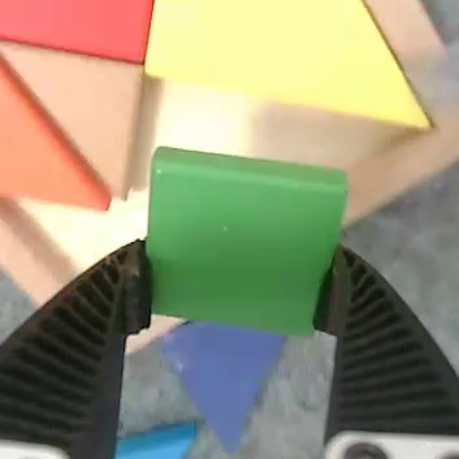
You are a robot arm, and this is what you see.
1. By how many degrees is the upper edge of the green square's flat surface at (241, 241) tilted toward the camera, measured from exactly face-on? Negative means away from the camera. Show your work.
Normal (right, down, forward): x=-0.03, y=0.49, z=-0.87
Result: 30
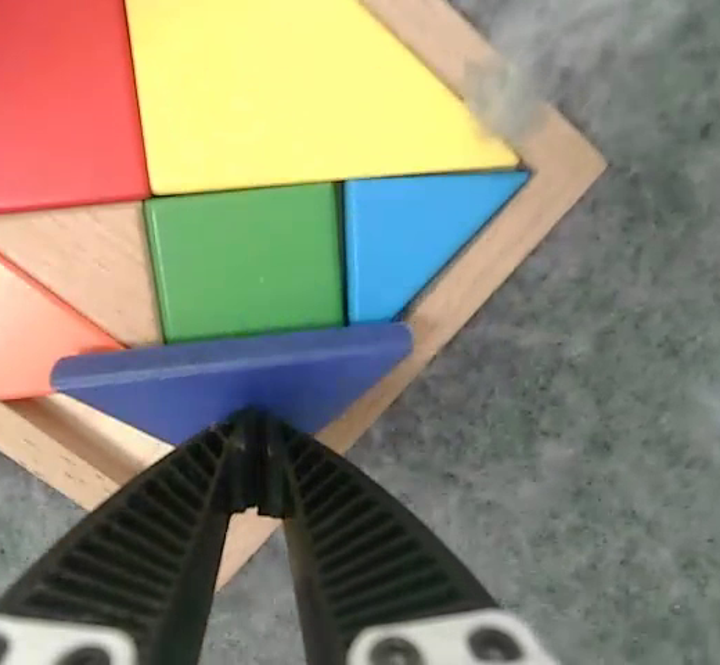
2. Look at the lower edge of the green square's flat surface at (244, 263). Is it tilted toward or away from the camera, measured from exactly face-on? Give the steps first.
Normal (right, down, forward): x=0.13, y=0.25, z=-0.96
Result: Away.
